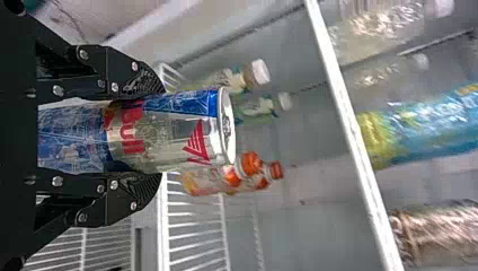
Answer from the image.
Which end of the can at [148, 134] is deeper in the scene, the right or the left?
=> Left
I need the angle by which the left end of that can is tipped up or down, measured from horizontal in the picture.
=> Down by 4 deg
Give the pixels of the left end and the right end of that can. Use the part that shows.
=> [36, 141] and [234, 128]
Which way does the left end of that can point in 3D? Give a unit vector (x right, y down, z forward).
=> [-0.99, 0.06, 0.12]
